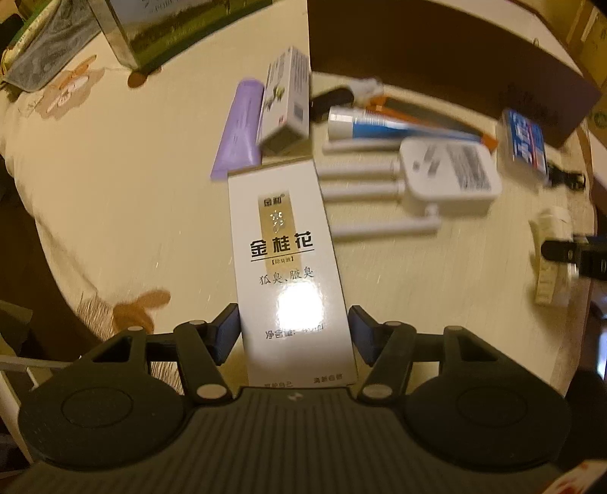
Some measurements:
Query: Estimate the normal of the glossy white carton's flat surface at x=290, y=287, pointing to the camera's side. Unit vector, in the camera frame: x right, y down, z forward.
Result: [-0.12, -0.34, -0.93]
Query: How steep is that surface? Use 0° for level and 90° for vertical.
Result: 5 degrees
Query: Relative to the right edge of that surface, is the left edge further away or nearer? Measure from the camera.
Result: Further away
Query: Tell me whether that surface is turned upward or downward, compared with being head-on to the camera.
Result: Up
